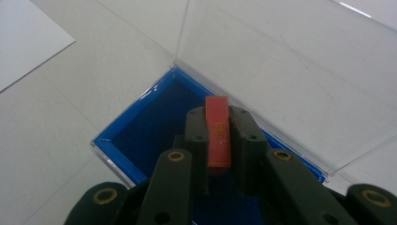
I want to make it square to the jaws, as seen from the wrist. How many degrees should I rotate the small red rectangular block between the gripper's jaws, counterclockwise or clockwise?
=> turn it 4° CW
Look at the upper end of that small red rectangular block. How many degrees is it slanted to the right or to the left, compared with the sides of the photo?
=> 5° left
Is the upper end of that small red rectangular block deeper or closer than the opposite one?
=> deeper
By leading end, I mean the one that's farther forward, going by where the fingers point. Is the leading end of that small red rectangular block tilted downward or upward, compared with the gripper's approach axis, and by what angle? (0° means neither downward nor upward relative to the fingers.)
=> 47° up
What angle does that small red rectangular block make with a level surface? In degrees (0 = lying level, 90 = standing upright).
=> 1°
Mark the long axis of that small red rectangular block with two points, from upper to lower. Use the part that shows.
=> (215,96) and (222,175)
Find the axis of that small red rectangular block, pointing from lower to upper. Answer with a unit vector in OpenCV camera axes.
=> [-0.04, -0.90, 0.42]
